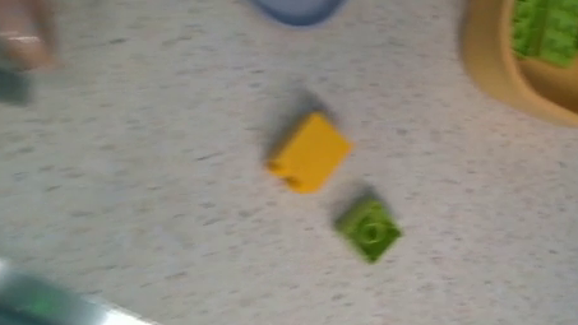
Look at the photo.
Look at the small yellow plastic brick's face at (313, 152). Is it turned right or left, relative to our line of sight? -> Right
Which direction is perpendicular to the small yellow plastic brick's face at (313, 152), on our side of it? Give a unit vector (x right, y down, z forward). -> (0.28, 0.08, -0.96)
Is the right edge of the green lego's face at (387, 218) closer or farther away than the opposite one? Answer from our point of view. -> Farther away
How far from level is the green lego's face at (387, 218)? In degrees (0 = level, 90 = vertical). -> 5 degrees
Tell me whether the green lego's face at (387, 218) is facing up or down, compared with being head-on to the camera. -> Down
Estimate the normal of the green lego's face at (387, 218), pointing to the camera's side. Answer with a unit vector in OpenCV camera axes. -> (0.18, 0.08, -0.98)
